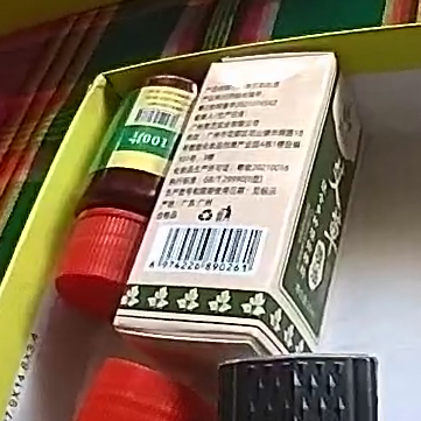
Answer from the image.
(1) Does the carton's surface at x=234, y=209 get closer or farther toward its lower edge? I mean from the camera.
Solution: closer
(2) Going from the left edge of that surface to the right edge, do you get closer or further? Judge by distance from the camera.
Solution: closer
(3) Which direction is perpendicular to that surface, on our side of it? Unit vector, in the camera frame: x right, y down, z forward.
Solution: (-0.42, -0.56, -0.71)
